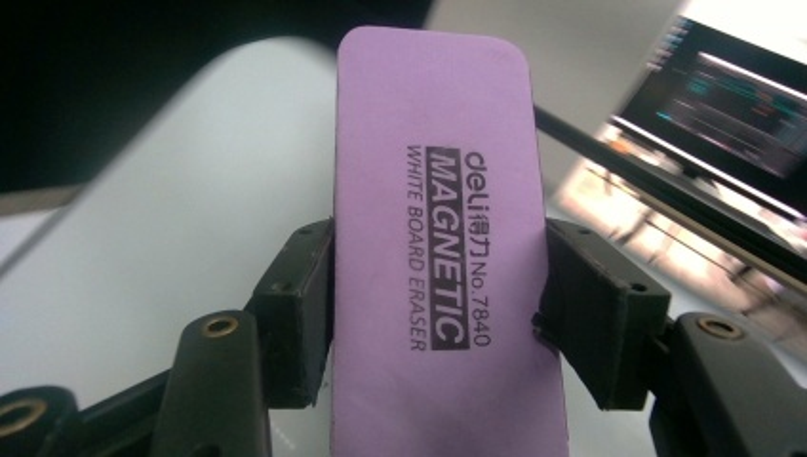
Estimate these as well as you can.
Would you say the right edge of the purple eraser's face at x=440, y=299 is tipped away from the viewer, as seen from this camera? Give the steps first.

Normal (right, down, forward): [0.09, -0.19, -0.98]
Result: Yes

